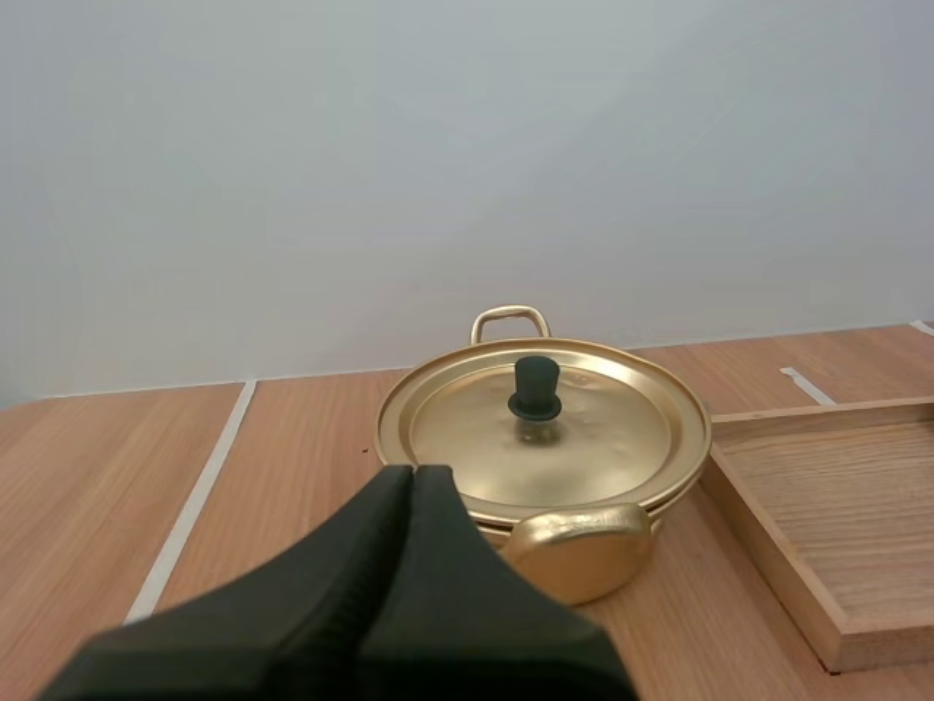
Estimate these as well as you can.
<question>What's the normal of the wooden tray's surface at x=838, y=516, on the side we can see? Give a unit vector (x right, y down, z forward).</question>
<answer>[-0.06, -0.89, -0.45]</answer>
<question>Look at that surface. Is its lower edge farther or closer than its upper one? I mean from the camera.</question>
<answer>closer</answer>
